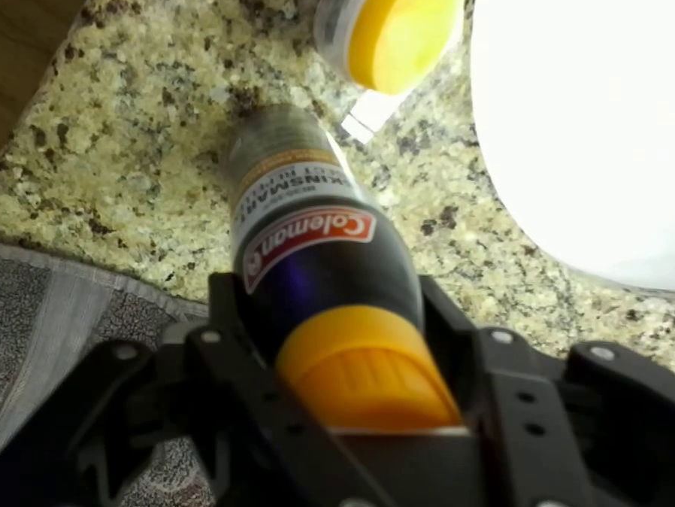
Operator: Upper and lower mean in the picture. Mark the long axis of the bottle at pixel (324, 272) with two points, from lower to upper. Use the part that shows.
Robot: (391, 447) and (262, 109)
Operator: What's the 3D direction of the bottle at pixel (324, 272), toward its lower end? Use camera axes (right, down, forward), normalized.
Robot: (0.25, 0.59, -0.77)
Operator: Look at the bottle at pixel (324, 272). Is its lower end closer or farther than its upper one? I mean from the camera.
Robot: Closer.
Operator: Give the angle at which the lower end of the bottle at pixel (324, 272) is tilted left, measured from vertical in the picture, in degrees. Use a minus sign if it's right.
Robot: -21
